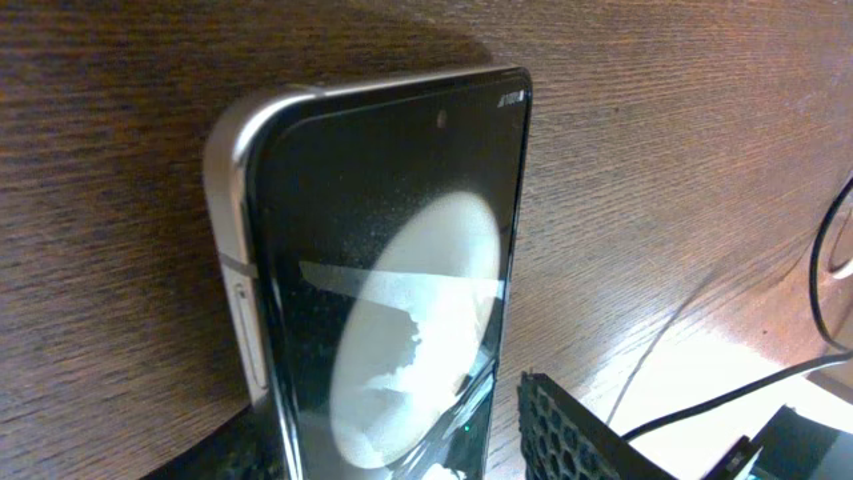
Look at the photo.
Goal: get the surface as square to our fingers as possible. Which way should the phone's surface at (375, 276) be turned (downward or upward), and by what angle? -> Turn it up by 1°.
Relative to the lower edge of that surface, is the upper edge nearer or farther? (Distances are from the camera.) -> Nearer.
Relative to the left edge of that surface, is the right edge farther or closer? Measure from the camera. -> Farther.
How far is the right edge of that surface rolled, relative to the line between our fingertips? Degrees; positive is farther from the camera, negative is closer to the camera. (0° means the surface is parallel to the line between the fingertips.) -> 45
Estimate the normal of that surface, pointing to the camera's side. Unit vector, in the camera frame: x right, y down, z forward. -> x=0.71, y=0.32, z=-0.63
